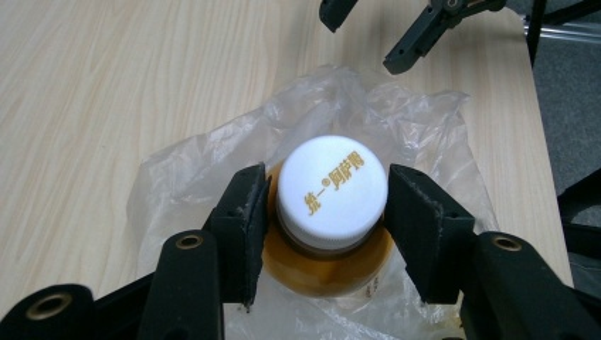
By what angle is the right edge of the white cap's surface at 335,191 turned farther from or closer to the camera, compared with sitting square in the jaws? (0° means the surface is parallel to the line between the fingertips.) 3° farther from the camera.
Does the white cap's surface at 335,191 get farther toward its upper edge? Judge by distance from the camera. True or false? True.
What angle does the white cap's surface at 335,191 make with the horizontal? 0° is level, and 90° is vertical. 4°.
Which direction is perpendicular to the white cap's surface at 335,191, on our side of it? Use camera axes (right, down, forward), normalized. [0.05, -0.31, -0.95]
